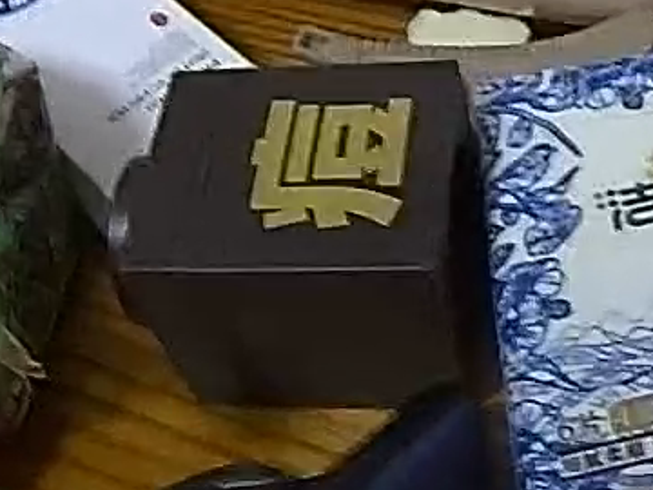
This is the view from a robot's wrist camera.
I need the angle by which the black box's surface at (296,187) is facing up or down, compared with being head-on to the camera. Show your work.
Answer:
Normal (right, down, forward): x=-0.24, y=-0.57, z=-0.79
Result: up by 39 deg
